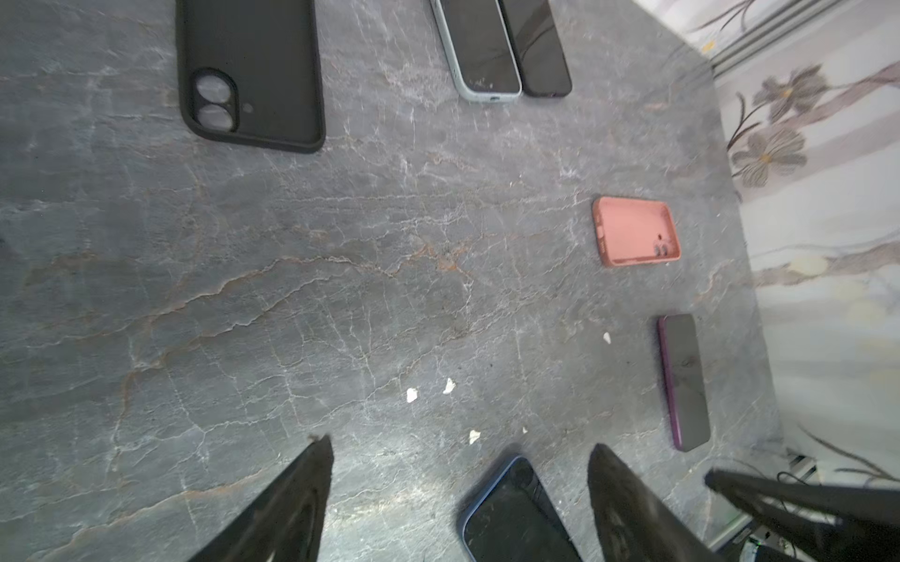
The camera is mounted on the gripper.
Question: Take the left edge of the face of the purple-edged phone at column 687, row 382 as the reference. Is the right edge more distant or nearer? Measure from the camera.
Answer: More distant

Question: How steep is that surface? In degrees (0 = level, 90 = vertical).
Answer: 1°

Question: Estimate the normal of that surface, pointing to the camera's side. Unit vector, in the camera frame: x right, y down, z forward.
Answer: [0.46, -0.14, -0.88]

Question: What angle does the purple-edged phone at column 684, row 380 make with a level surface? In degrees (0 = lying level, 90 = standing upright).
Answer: 1°

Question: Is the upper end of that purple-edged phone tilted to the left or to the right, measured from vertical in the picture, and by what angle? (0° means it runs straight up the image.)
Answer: Left by 9°

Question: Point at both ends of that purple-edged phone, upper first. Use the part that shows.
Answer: column 673, row 314 and column 695, row 453

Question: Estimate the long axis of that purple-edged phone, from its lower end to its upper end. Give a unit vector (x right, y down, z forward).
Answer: [-0.09, -0.99, 0.11]

